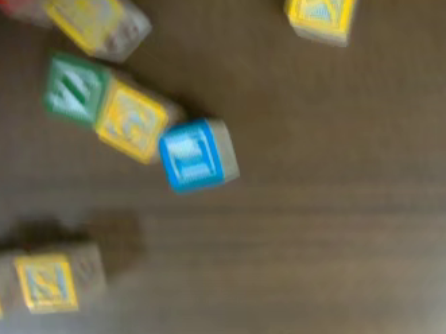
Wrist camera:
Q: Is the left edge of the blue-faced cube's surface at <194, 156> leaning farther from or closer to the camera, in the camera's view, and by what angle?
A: Farther by 20 deg
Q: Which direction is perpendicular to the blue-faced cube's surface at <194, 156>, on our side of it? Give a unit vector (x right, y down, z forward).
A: [-0.28, 0.11, -0.95]
